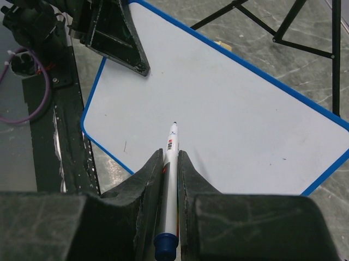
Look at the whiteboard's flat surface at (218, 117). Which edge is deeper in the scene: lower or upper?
lower
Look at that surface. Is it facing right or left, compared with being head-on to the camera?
left
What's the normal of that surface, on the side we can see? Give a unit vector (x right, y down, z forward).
(-0.43, 0.22, -0.87)
